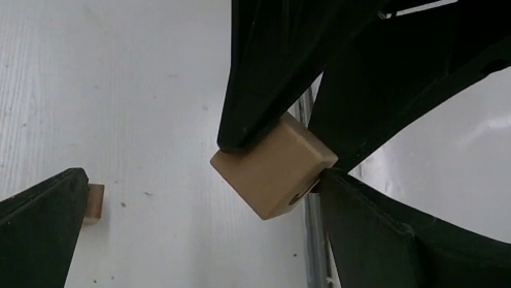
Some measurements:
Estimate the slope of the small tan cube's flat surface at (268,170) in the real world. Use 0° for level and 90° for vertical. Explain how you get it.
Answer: Normal (right, down, forward): [-0.35, 0.00, -0.94]
Up: [0.42, -0.25, -0.87]
Result: 48°
